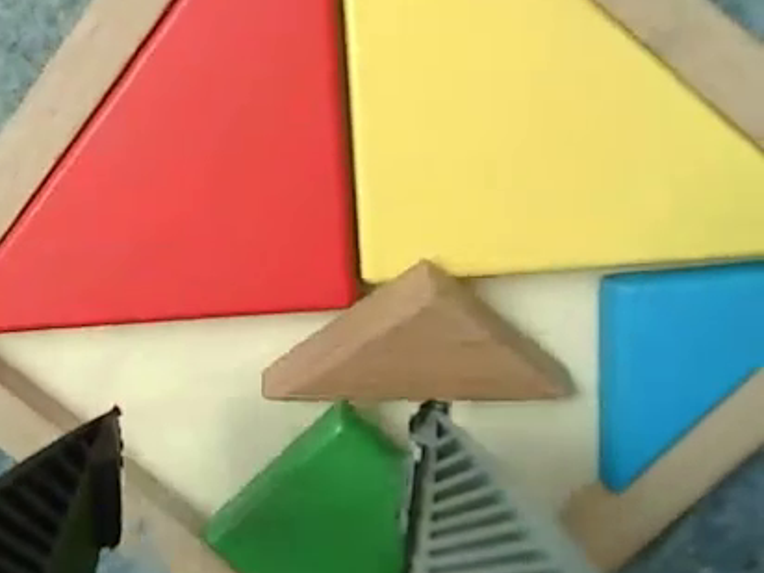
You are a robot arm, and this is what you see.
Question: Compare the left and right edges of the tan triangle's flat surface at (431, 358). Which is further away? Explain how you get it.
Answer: Normal (right, down, forward): [0.09, 0.63, -0.77]
Result: The right edge.

